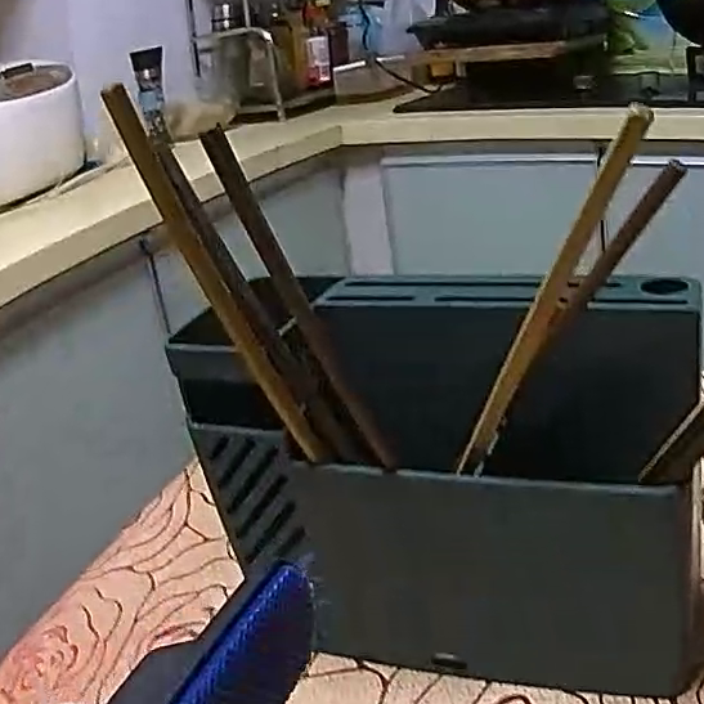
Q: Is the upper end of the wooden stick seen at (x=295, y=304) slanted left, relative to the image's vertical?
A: yes
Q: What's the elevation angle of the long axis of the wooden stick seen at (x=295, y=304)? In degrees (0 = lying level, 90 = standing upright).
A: 71 degrees
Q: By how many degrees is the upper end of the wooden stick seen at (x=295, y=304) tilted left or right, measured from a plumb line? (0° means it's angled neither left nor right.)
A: left by 14 degrees
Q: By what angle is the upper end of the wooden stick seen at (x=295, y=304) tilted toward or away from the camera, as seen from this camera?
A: toward by 34 degrees
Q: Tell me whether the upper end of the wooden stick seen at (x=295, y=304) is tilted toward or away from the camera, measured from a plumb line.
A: toward
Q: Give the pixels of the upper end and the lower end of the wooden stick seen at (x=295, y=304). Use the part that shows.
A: (x=211, y=129) and (x=389, y=473)
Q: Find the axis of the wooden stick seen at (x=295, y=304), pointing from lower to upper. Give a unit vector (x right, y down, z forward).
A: x=-0.37, y=-0.71, z=-0.60
